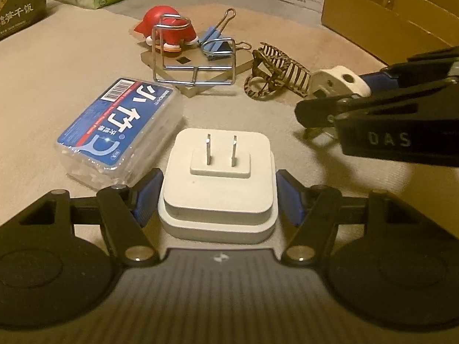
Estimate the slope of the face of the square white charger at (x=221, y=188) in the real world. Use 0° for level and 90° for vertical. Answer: 1°
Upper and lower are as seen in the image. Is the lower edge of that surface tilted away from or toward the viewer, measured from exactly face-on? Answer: Toward
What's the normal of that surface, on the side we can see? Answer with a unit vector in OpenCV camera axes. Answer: [0.02, -0.60, -0.80]
